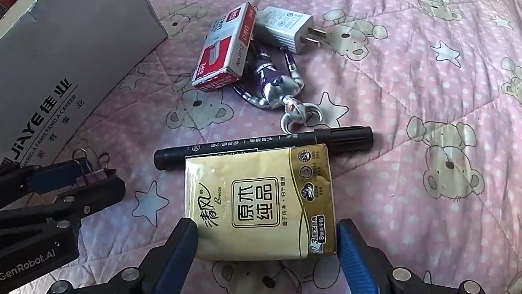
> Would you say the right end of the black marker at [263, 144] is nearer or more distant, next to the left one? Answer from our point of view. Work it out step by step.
Ends: right [373, 133]; left [153, 156]
Axis, left to right (right, down, forward): [0.98, -0.10, -0.15]
Result: Nearer.
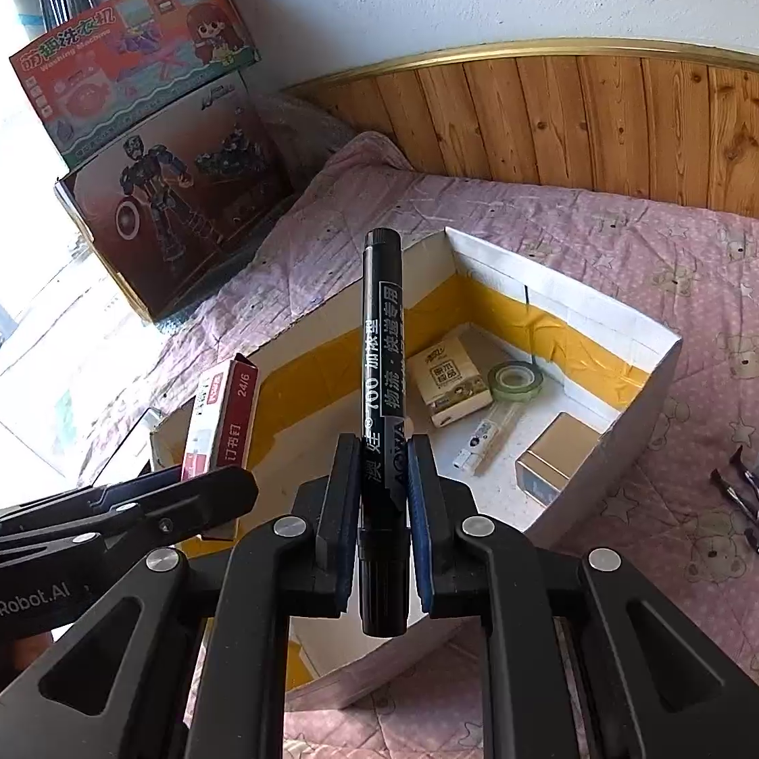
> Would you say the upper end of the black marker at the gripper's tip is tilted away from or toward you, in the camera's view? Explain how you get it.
Ends: upper [382, 228]; lower [383, 637]
Axis, lower to upper (right, down, forward): [0.00, -0.95, 0.31]
Result: Away.
